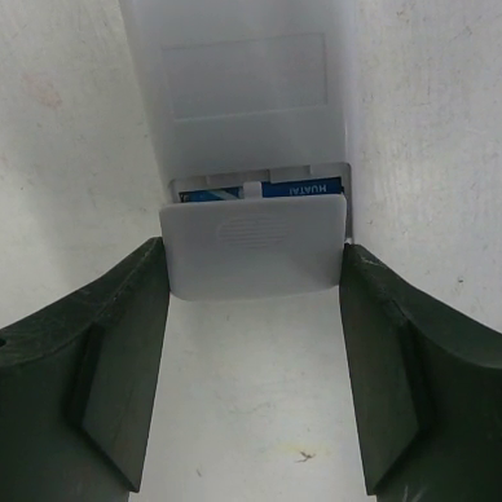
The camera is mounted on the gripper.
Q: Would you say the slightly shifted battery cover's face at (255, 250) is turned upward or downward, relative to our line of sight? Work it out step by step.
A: Normal (right, down, forward): (0.01, 0.54, -0.84)
Result: Down
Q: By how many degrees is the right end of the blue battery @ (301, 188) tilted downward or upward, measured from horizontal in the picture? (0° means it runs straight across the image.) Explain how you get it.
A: Ends: right (342, 185); left (261, 191)
Result: Up by 4°
